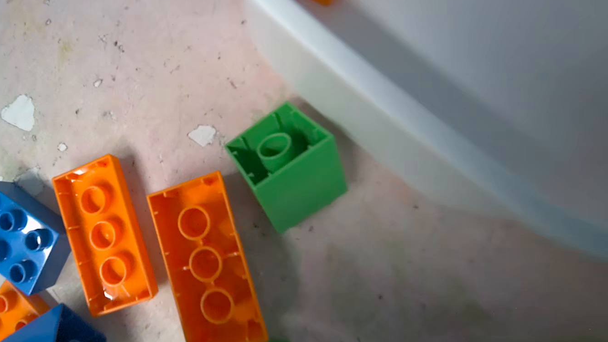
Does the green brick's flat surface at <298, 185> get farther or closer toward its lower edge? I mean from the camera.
Farther
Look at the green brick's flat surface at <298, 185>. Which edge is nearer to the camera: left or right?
Left
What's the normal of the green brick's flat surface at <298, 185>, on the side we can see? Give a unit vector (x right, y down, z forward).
x=0.51, y=0.51, z=-0.69
